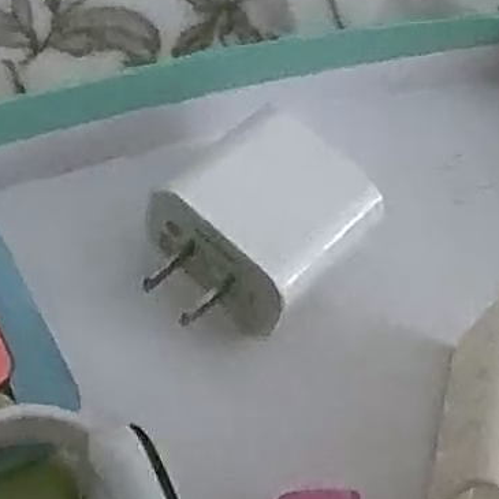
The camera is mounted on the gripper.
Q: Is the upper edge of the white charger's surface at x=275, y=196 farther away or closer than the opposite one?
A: farther away
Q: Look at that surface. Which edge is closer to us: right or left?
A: the left edge
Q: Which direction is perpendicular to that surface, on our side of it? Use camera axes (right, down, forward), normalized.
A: [0.25, -0.50, -0.83]
